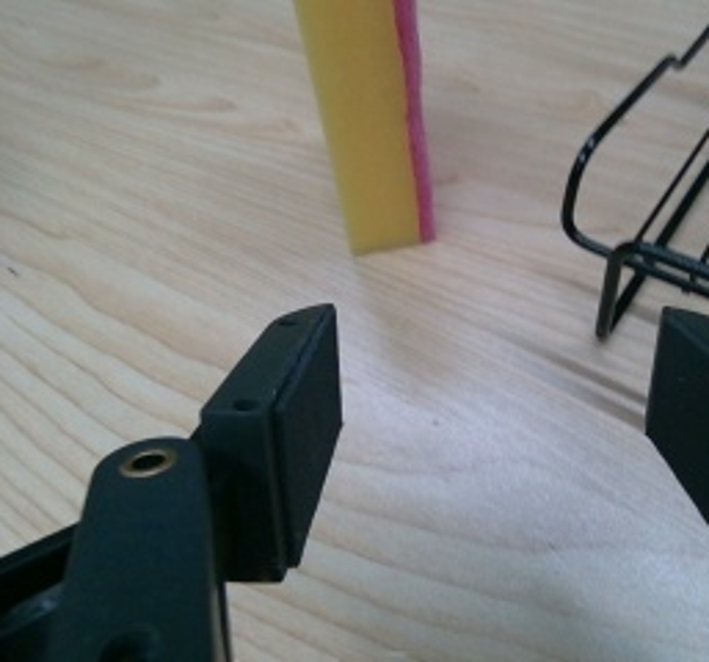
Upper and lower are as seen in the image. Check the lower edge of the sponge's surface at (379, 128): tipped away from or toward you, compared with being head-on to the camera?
away

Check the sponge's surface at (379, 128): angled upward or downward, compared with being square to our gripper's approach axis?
down

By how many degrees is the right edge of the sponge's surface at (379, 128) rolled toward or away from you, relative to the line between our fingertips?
10° away

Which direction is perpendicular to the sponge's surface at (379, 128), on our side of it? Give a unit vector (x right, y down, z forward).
[0.08, 0.80, -0.59]

